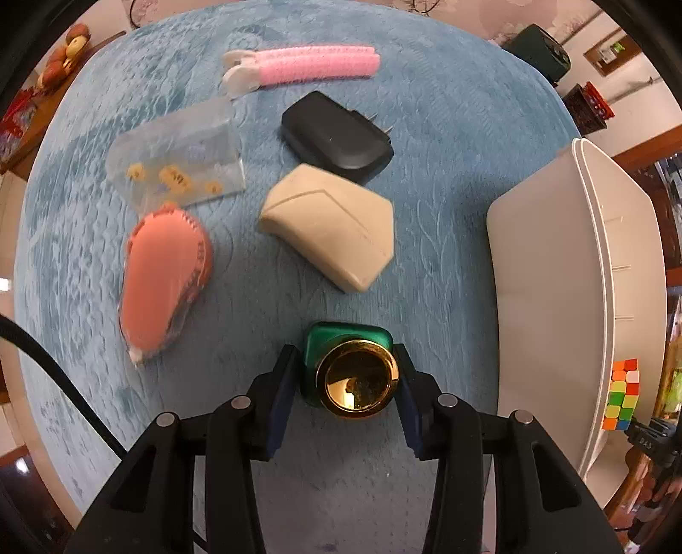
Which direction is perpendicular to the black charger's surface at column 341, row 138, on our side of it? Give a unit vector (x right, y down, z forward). x=0.11, y=-0.05, z=-0.99
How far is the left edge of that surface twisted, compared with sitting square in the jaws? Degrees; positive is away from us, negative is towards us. -6
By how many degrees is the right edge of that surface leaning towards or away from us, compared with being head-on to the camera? Away by 8 degrees.
